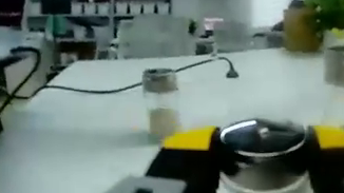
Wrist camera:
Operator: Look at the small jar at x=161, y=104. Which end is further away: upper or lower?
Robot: Lower
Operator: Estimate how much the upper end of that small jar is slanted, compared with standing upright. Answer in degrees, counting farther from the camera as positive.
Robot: 3
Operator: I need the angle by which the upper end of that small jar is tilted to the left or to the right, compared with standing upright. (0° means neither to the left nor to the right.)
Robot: 4 deg right
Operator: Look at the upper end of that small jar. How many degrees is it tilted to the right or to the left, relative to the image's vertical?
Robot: 4 deg left
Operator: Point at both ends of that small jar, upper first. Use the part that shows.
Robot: x=160, y=68 and x=164, y=139
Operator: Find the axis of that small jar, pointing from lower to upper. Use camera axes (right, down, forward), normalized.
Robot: x=-0.02, y=-0.97, z=-0.24
